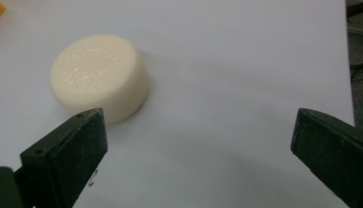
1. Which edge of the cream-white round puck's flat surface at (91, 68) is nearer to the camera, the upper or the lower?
the lower edge
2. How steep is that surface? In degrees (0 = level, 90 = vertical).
1°
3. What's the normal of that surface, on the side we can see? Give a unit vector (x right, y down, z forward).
x=-0.05, y=-0.45, z=-0.89
